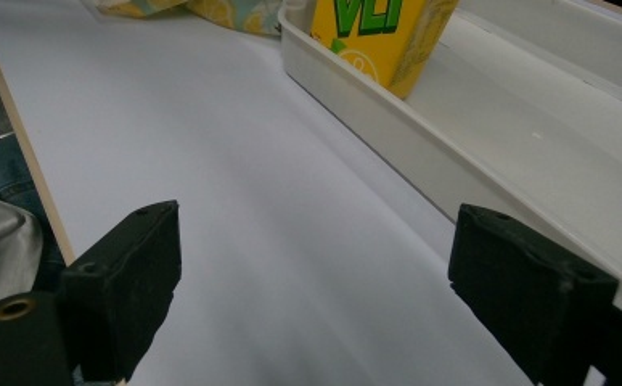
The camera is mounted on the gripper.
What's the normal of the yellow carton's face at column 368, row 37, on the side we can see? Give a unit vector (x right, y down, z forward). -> (-0.55, 0.48, -0.68)
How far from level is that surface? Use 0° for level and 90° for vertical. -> 79°.
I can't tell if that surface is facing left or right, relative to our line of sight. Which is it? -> Left.
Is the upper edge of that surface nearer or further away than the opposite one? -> Nearer.
